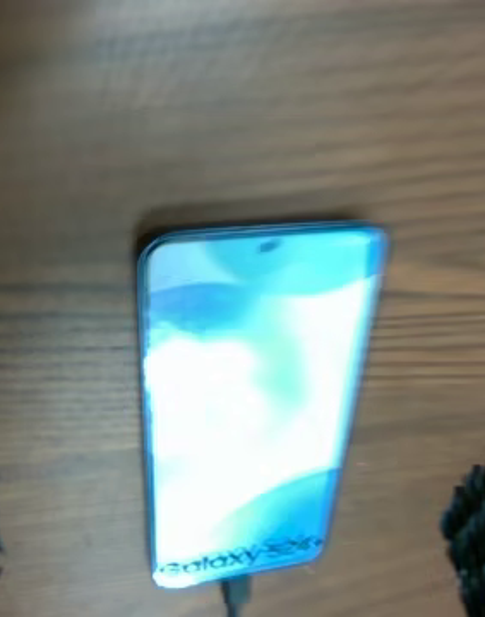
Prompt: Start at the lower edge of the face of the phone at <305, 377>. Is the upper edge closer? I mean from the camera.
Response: Yes

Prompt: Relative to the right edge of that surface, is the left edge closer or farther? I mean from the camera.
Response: Closer

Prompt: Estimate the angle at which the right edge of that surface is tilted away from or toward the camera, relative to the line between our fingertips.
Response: Away from the camera by 13 degrees

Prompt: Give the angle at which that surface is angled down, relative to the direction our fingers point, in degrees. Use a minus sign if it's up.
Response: 4

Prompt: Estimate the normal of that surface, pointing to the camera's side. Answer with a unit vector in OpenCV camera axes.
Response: [0.28, 0.48, -0.83]

